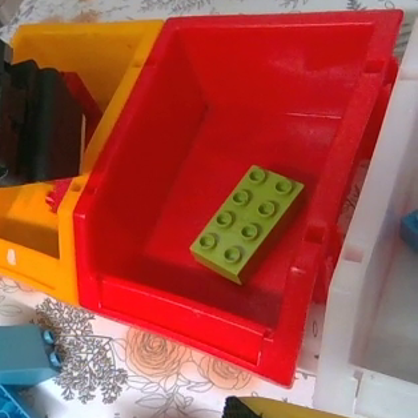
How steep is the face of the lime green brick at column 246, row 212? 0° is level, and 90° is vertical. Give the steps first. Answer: Normal (right, down, forward): x=-0.20, y=-0.47, z=-0.86
Up: x=-0.22, y=-0.47, z=-0.86
Result: 1°.
